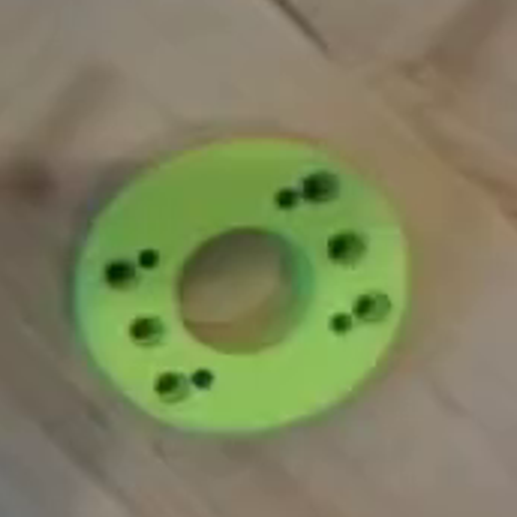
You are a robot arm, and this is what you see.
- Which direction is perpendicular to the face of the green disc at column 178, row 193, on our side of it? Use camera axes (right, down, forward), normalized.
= (0.32, 0.00, -0.95)
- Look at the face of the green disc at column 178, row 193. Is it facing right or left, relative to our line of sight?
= Right.
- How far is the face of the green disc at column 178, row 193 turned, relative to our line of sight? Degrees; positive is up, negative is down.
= 3
